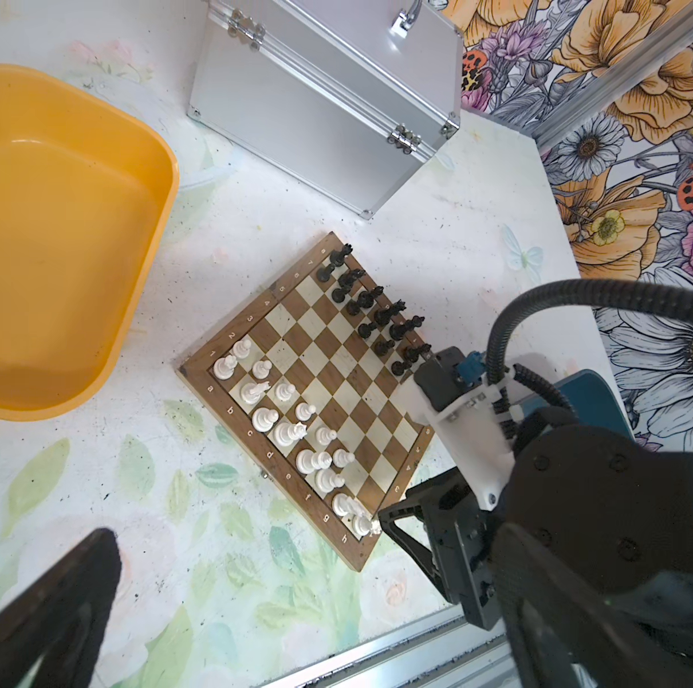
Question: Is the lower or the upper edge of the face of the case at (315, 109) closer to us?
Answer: The upper edge.

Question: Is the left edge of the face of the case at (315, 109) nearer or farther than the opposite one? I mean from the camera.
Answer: Farther.

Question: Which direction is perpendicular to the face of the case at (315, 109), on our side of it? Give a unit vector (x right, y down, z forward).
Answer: x=-0.16, y=0.89, z=-0.43

